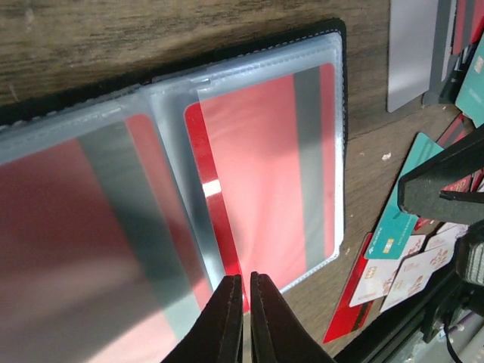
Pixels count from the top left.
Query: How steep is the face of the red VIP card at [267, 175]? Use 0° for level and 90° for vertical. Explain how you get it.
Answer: Normal (right, down, forward): [0.54, 0.34, -0.77]
Up: [0.56, 0.34, -0.76]
Result: 1 degree
